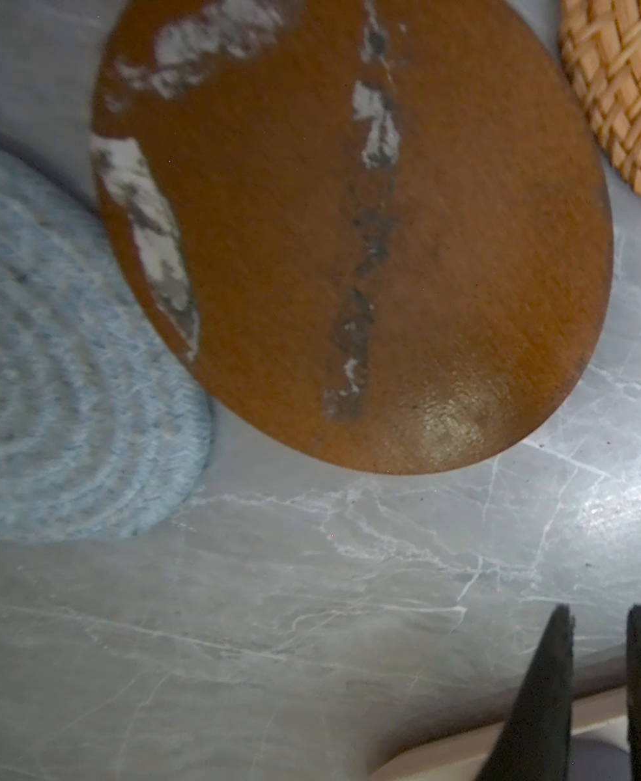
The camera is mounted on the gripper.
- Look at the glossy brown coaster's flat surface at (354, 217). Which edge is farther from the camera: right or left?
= Left
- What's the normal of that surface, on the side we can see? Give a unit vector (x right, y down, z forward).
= (-0.45, 0.40, -0.80)
